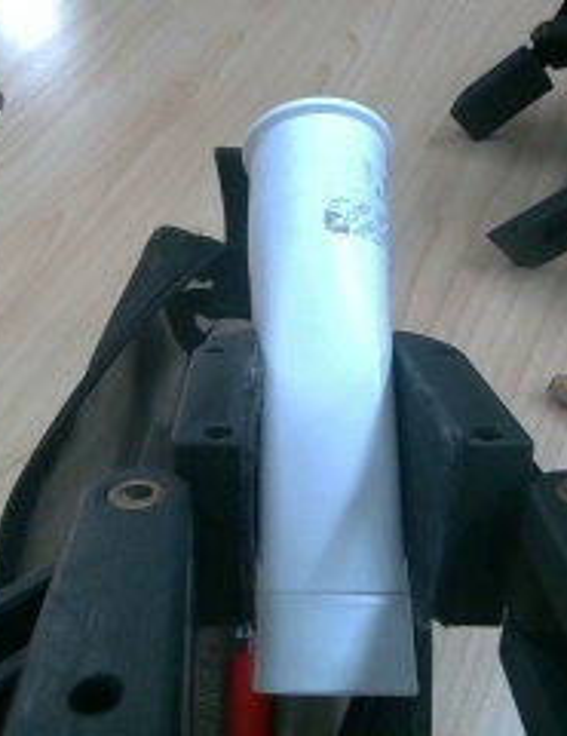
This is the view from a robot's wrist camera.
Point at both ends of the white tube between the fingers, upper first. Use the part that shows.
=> 319,98 and 331,695
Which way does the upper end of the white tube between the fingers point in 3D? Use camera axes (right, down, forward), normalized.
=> (0.00, -0.95, 0.32)
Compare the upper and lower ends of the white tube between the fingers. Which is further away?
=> The upper end.
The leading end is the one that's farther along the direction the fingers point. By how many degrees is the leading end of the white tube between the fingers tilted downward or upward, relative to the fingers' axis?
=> Upward by 54 deg.
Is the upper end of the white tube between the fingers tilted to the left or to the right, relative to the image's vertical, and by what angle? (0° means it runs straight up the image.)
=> To the left by 1 deg.
